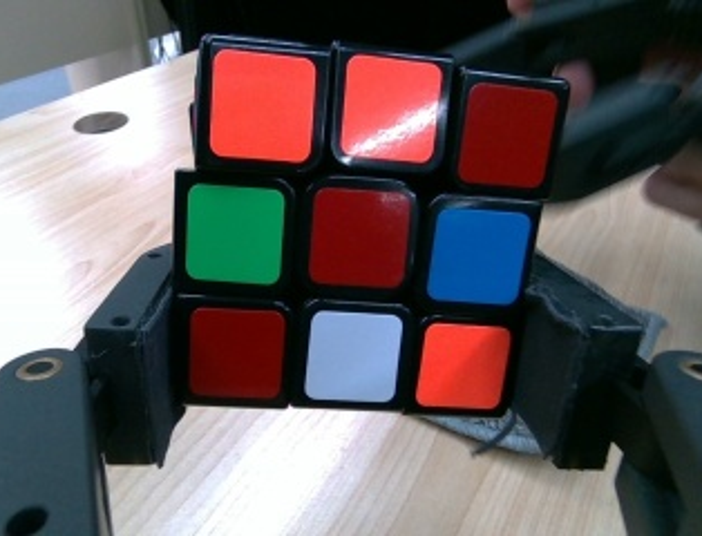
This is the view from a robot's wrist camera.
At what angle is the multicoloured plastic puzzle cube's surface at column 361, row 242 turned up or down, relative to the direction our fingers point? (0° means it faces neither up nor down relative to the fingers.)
8 deg up
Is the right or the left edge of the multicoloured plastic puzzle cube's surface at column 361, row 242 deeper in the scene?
right
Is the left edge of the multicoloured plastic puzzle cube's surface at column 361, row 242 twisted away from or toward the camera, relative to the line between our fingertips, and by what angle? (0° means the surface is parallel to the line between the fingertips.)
0 deg
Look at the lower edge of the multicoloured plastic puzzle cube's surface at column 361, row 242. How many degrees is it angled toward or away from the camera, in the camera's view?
8 deg away
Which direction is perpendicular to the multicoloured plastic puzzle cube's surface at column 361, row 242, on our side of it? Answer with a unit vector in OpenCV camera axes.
(0.12, 0.19, -0.97)
